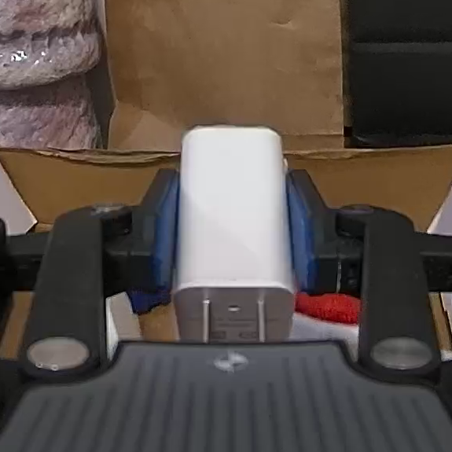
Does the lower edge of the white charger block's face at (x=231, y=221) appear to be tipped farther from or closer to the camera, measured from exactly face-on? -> closer to the camera
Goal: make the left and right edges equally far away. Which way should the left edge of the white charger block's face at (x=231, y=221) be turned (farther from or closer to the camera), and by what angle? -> turn it closer to the camera by 2 degrees
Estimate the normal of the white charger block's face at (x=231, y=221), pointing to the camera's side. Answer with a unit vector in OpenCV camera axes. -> x=-0.03, y=-0.60, z=-0.80
